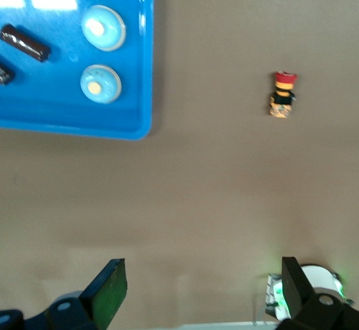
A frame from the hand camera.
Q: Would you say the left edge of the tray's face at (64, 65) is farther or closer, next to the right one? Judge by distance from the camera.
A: Farther
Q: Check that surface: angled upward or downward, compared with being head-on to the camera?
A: Down
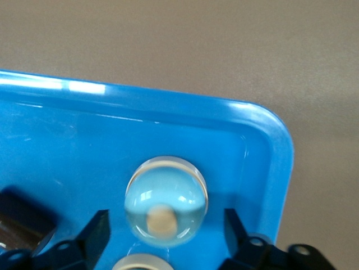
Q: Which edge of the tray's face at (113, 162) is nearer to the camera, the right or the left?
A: Right
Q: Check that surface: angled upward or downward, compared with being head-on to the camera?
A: Down
